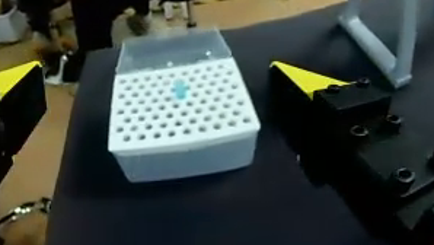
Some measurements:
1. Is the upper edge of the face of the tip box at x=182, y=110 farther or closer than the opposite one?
Farther
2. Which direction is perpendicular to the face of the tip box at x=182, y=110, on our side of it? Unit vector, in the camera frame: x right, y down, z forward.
x=-0.01, y=-0.62, z=-0.78
